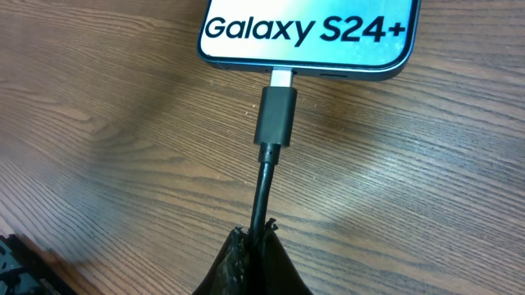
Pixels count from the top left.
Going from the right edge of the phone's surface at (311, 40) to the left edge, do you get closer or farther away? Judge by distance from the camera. Farther away.
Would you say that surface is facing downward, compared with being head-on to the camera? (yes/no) No.
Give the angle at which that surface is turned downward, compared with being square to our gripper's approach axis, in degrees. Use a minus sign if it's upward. -33
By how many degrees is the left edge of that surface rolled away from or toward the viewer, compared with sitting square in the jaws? Away by 18°.
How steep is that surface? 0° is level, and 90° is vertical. 5°.
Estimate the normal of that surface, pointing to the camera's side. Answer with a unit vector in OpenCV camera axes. x=-0.31, y=-0.14, z=-0.94
